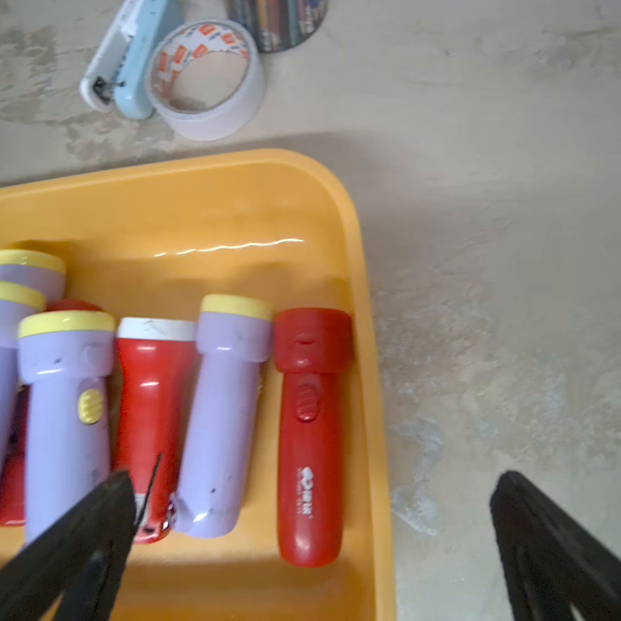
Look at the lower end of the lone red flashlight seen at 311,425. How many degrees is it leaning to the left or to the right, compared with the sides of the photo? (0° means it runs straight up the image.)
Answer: 1° right
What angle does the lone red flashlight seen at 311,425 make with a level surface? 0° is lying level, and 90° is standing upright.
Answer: 3°
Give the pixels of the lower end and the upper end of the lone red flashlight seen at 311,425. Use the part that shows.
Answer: 313,567 and 310,308
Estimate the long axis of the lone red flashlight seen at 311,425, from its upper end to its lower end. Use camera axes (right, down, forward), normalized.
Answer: x=0.01, y=0.99, z=-0.16
